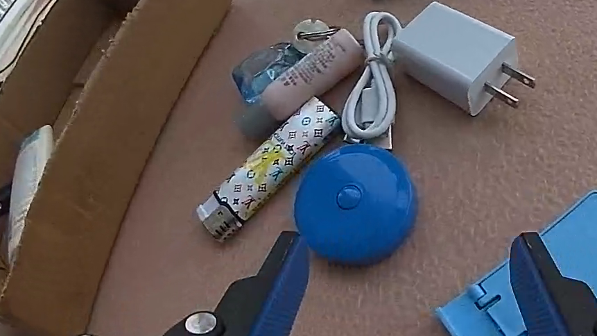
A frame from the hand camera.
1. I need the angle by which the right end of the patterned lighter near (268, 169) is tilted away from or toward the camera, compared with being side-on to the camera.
Toward by 4 deg.
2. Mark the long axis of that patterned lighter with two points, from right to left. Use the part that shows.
(331, 109) and (206, 230)
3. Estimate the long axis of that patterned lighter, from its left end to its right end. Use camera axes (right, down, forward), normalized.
x=0.72, y=-0.69, z=-0.02
